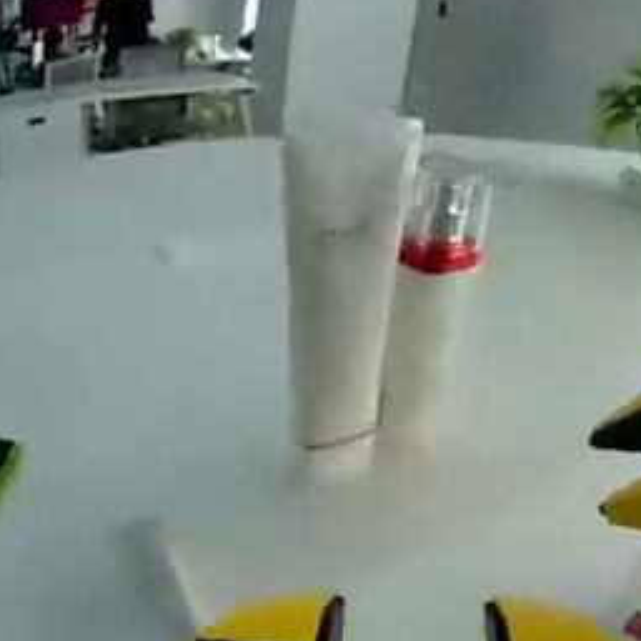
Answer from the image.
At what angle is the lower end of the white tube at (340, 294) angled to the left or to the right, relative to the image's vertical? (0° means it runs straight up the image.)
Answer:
Left by 2 degrees
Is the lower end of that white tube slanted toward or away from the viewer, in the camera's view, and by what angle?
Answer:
Away by 31 degrees
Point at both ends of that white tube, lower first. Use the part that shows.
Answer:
(336, 477) and (349, 113)
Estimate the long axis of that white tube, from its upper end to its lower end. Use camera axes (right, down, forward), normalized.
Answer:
(-0.01, 0.87, 0.49)
